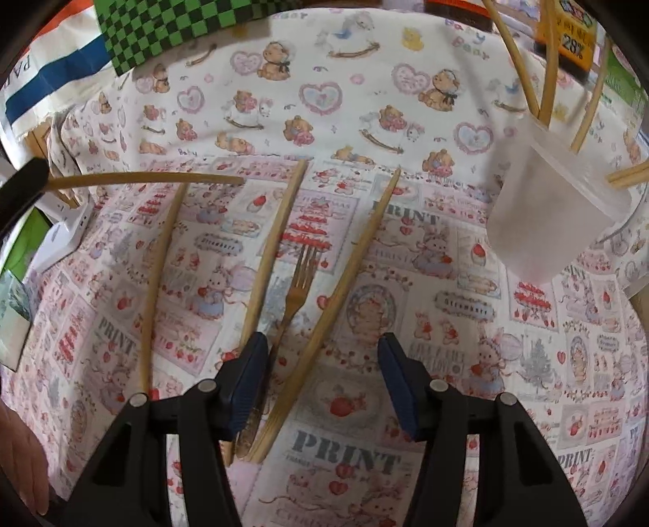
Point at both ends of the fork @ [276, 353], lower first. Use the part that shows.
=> [241, 458] and [313, 246]
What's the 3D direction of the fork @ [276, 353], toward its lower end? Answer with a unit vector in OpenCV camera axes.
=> x=-0.26, y=0.80, z=-0.54
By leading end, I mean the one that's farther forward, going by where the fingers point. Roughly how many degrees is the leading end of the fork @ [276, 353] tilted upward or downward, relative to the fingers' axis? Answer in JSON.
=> {"direction": "up", "degrees": 44}
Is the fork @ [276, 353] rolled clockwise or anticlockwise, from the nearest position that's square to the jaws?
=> Clockwise
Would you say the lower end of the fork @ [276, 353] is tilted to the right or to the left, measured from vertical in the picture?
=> Left
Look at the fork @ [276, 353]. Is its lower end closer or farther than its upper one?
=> Closer
